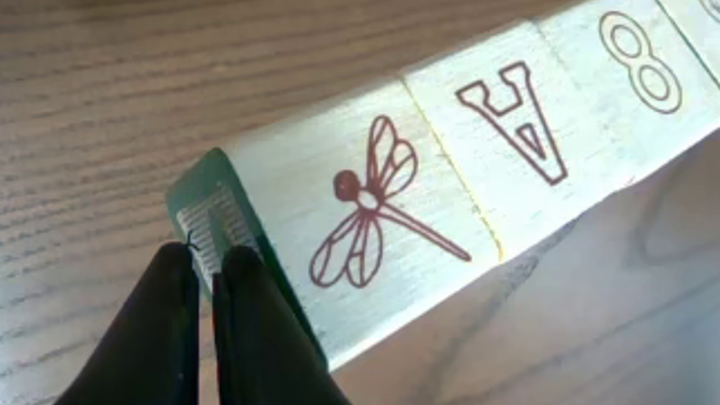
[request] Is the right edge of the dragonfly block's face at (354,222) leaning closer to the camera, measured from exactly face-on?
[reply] no
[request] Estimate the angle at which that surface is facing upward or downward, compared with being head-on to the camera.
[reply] up by 14 deg
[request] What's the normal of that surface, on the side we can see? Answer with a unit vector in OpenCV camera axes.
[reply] x=0.52, y=-0.23, z=-0.82
